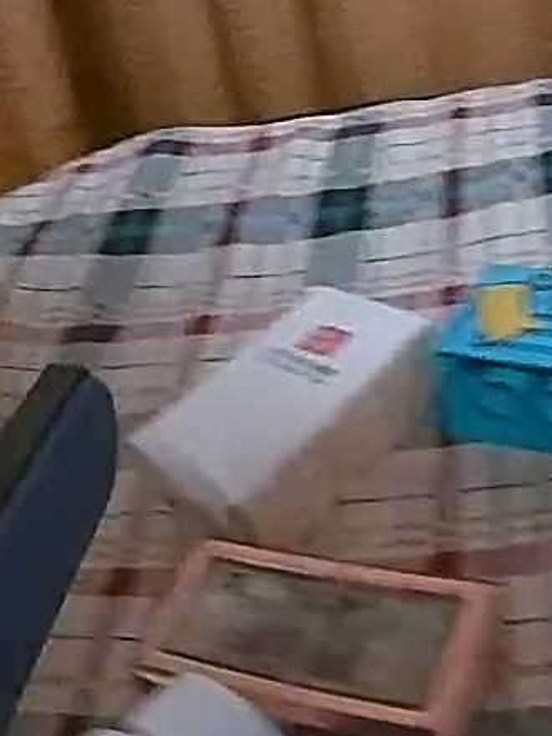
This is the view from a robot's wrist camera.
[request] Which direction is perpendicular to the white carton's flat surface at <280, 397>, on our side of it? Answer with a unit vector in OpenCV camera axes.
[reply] x=-0.23, y=-0.73, z=-0.64
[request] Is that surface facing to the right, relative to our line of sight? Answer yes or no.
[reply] no
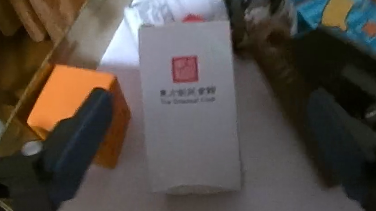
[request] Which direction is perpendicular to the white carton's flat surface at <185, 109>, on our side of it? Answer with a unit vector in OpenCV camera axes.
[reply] x=-0.11, y=0.10, z=-0.99
